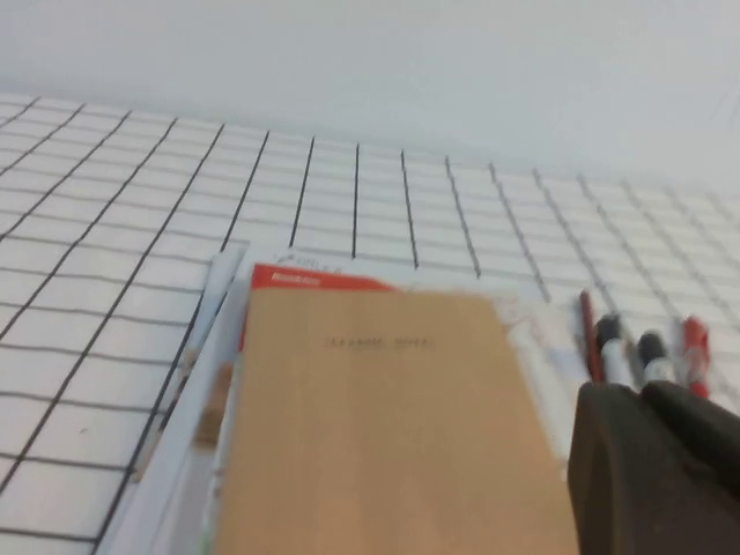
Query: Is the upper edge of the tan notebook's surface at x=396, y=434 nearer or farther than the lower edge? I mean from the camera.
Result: Farther.
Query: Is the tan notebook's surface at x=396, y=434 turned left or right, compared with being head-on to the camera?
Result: Right.
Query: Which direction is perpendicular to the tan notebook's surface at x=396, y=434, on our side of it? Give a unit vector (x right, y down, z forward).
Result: (0.12, -0.86, -0.50)
